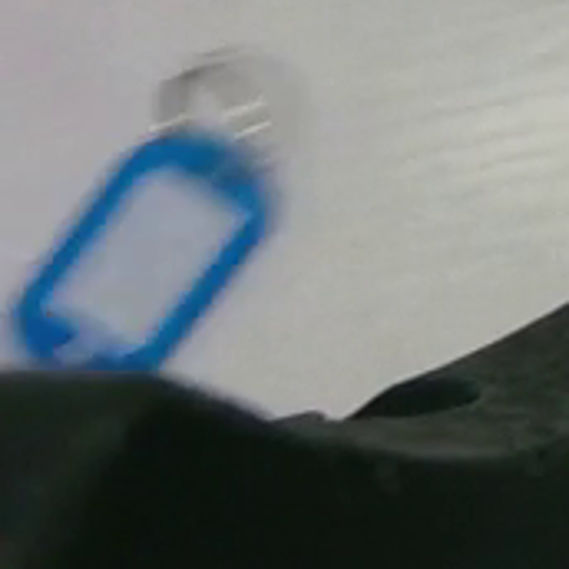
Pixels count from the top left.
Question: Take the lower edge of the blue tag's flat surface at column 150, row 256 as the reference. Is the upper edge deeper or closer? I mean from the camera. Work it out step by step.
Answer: Normal (right, down, forward): x=-0.43, y=0.43, z=-0.79
Result: closer

